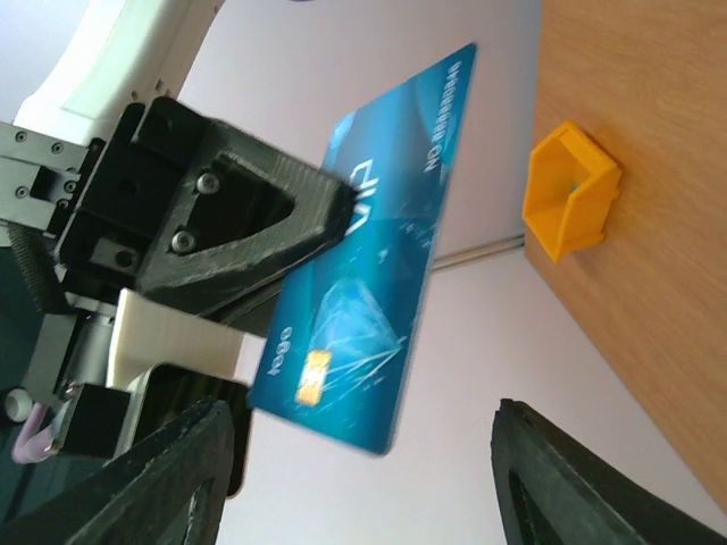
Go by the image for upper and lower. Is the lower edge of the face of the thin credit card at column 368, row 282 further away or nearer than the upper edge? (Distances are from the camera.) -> Nearer
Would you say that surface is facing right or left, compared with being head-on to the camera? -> Left
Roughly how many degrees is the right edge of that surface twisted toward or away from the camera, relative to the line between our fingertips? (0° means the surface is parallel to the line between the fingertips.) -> Toward by 45 degrees
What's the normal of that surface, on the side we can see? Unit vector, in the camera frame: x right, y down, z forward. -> x=-0.71, y=-0.36, z=-0.60
